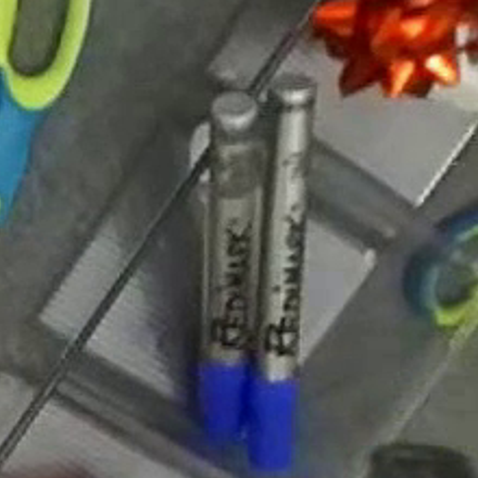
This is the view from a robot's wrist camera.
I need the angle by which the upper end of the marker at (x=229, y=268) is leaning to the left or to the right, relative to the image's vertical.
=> 3° right
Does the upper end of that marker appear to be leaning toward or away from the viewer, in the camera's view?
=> Toward
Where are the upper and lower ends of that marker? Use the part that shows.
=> (x=239, y=92) and (x=220, y=442)
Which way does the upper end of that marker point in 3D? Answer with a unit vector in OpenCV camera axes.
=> [0.04, -0.78, -0.62]
